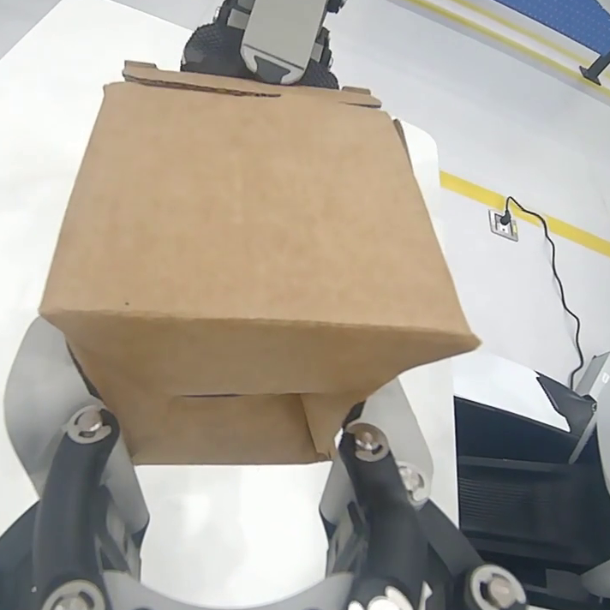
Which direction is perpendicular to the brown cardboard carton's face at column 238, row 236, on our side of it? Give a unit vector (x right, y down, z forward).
[0.23, -0.65, -0.72]

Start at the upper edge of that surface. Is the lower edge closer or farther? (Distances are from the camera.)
Closer

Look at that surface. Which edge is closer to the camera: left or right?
Left

